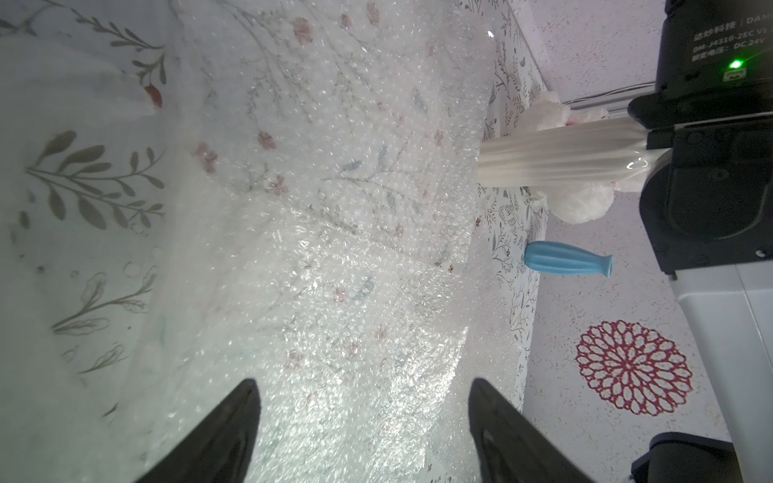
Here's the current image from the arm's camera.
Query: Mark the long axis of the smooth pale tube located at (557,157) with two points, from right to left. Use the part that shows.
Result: (667,142) and (477,168)
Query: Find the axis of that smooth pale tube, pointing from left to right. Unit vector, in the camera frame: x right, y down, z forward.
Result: [0.76, 0.05, -0.65]
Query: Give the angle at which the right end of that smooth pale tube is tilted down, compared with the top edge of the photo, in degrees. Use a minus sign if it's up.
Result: -8
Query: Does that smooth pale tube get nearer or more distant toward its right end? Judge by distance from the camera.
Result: Nearer.
